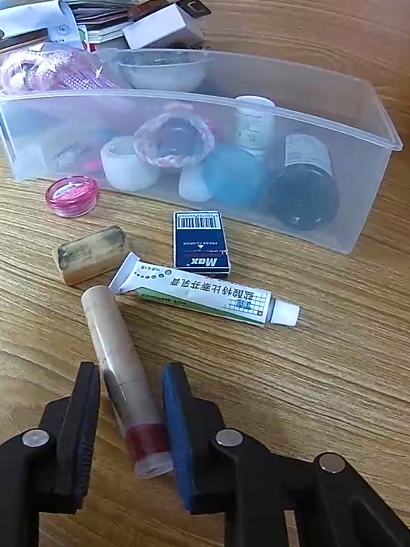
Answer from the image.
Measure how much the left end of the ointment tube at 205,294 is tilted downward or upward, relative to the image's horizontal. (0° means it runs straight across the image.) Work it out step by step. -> Ends: left 112,271; right 297,318
Result: up by 14°
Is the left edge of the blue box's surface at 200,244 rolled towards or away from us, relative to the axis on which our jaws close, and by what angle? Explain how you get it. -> Normal (right, down, forward): [0.04, -0.71, -0.70]
Line between the fingertips: [0.97, 0.01, 0.23]
Result: away by 8°
